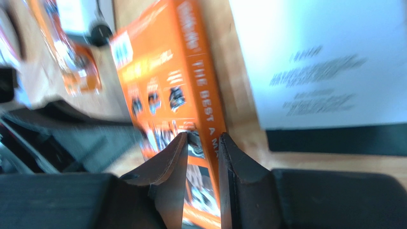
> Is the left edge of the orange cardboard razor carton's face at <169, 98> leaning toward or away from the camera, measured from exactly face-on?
away
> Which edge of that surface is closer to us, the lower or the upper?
upper
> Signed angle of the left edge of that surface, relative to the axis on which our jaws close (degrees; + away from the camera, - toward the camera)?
42
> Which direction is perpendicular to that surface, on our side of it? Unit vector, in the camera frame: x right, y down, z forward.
(-0.66, 0.28, -0.69)
